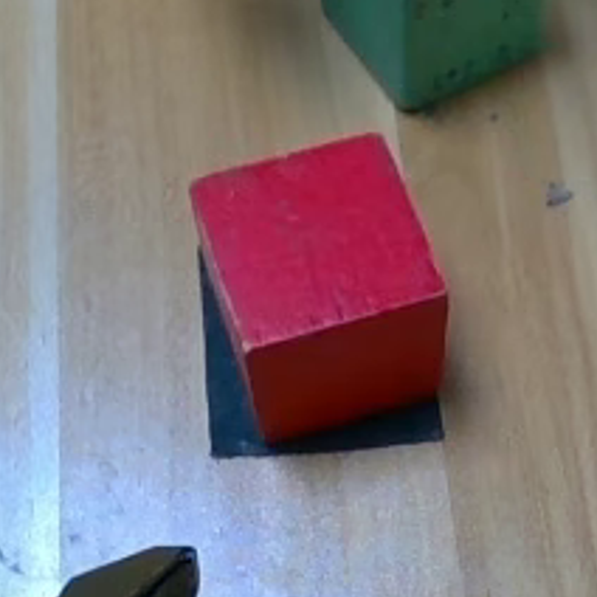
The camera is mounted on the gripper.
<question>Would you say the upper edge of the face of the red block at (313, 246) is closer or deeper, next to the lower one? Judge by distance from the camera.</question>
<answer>Deeper</answer>
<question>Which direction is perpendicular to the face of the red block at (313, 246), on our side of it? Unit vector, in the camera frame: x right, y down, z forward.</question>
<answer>(-0.07, -0.58, -0.81)</answer>
